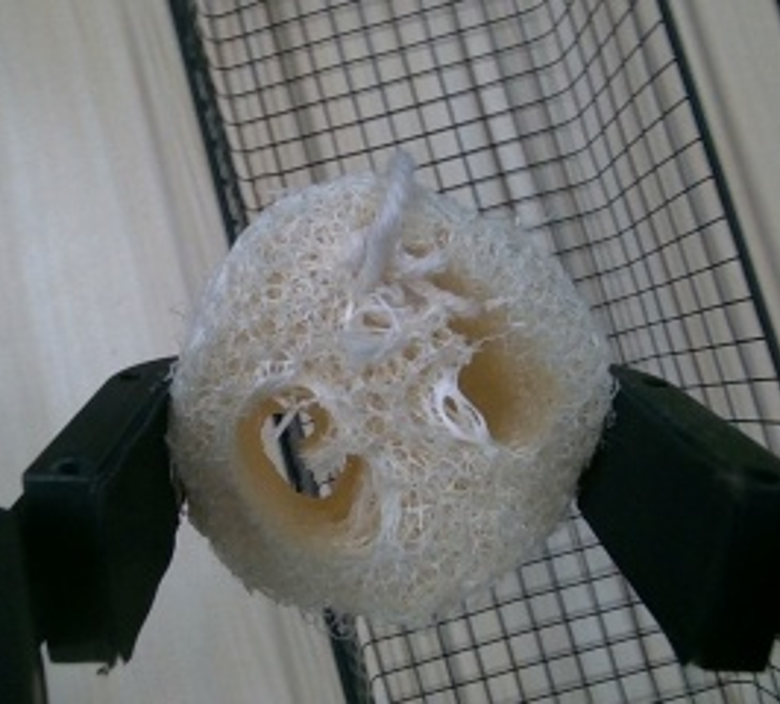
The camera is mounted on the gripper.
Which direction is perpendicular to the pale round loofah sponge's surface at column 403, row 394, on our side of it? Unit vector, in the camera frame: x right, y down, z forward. x=0.15, y=0.11, z=-0.98
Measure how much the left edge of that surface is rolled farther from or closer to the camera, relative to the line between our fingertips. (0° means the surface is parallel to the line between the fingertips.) 2 degrees closer
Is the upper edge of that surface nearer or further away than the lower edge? Nearer
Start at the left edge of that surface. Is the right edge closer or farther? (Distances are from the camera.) Farther
